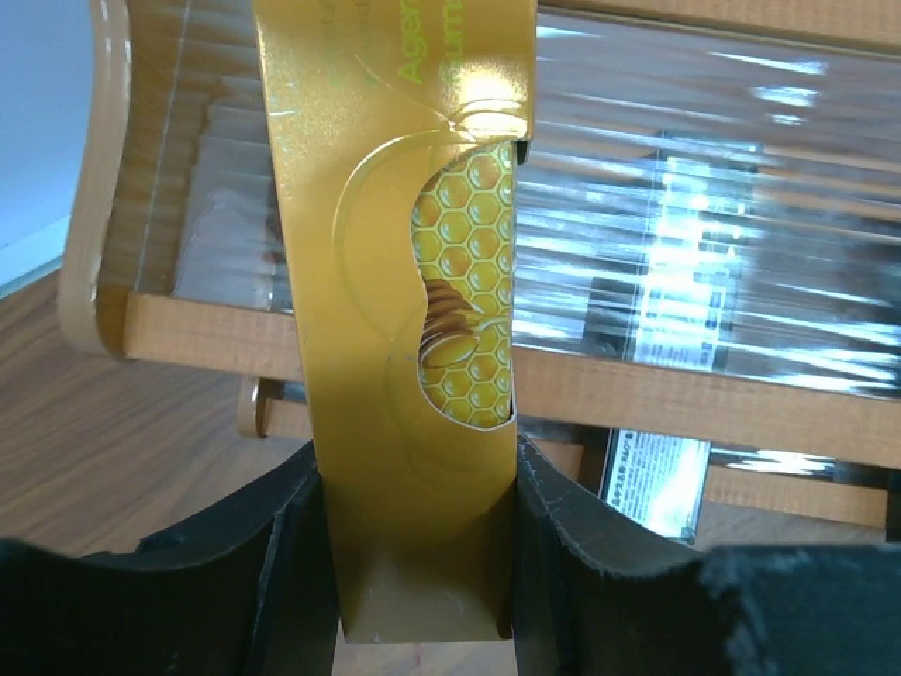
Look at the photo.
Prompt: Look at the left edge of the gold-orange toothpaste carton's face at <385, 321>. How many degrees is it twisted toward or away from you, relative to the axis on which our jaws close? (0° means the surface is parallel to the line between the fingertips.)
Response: 2 degrees toward

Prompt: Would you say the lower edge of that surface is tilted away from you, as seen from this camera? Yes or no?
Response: Yes

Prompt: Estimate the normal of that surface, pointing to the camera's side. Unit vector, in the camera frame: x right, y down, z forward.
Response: (0.03, 0.29, -0.96)

